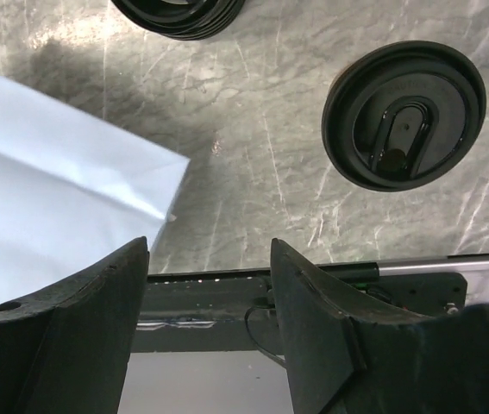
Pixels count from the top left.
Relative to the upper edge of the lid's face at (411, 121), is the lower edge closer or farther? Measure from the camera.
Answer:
Farther.
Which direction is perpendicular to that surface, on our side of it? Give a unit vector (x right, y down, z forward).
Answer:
x=-0.08, y=0.43, z=-0.90
